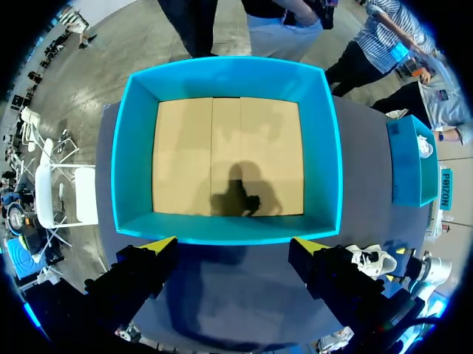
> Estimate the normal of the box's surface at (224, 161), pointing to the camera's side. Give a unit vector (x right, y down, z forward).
[0.02, -0.02, -1.00]
